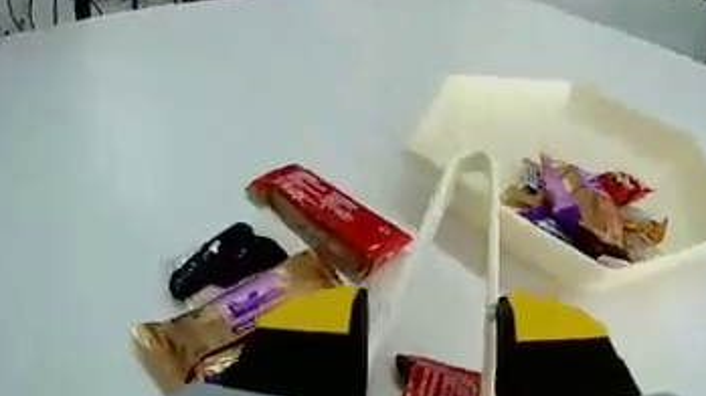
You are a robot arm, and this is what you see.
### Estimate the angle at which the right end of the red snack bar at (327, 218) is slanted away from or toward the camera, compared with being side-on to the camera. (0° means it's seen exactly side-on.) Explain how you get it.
Ends: right (395, 266); left (261, 167)
Axis, left to right (right, down, forward): (0.69, 0.46, -0.56)
Result: 37 degrees toward the camera.

